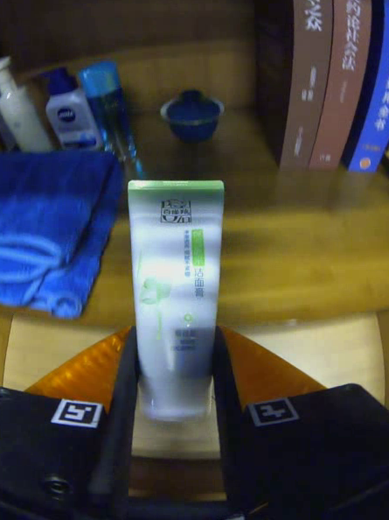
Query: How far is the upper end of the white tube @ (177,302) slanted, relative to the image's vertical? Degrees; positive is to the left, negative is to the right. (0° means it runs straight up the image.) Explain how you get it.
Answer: Ends: upper (179,180); lower (173,421)
Result: -1
